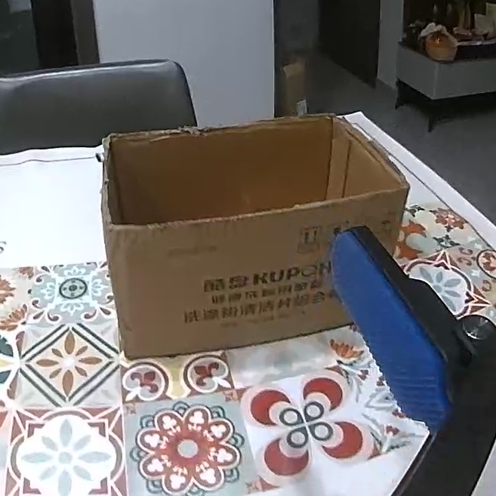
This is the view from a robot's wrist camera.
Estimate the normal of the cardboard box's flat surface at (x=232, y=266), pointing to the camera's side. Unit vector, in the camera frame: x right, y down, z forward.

(0.23, 0.64, -0.73)

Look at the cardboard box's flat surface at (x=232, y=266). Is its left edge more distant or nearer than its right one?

nearer

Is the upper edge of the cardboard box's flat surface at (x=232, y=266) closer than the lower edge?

yes

